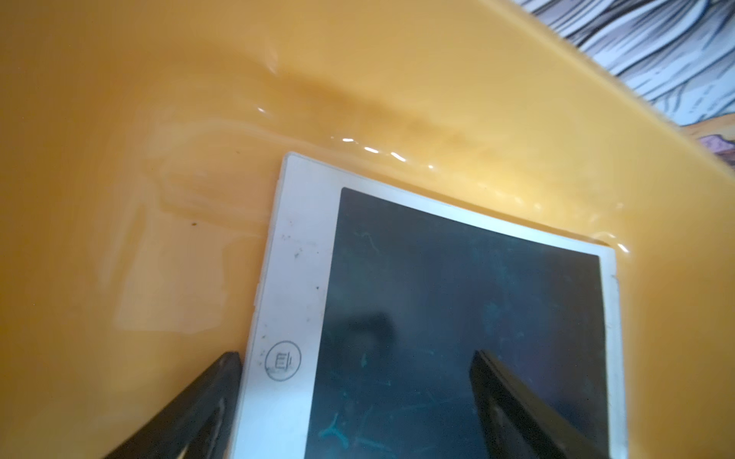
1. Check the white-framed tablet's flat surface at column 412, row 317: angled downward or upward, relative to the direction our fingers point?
Up
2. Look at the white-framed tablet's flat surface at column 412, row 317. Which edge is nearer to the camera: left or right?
Left
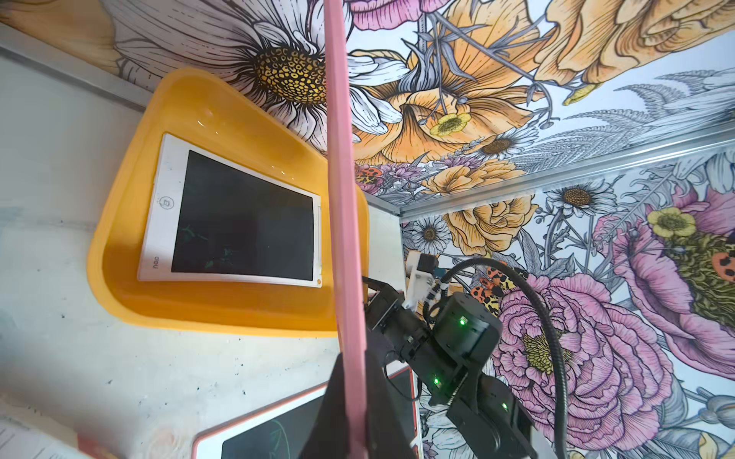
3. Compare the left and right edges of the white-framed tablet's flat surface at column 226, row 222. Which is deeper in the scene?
Right
